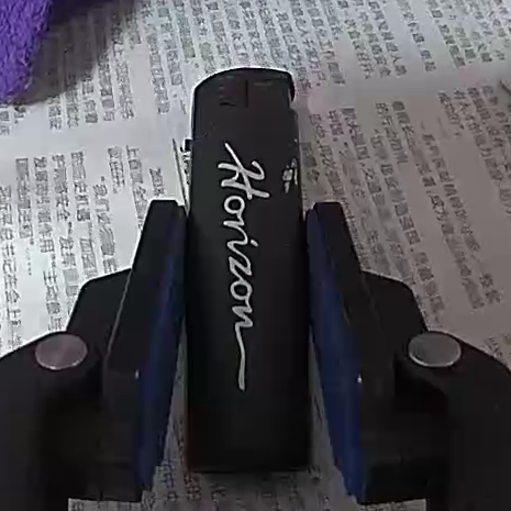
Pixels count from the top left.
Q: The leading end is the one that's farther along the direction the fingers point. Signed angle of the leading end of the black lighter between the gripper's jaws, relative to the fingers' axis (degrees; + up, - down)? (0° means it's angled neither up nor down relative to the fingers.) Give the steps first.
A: Ends: upper (243, 67); lower (247, 475)
Axis, lower to upper (right, down, forward): [-0.02, -0.97, 0.26]
Fingers: [-0.03, -0.54, 0.84]
Result: 42
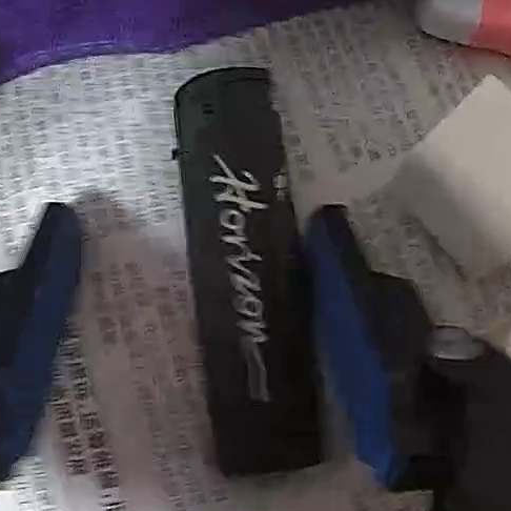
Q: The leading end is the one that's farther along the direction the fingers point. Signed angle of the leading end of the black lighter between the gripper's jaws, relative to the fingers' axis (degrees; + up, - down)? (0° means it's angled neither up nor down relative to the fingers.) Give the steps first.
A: Ends: upper (215, 69); lower (278, 472)
Axis, lower to upper (right, down, forward): [-0.16, -0.97, 0.19]
Fingers: [-0.10, -0.54, 0.83]
Result: 45
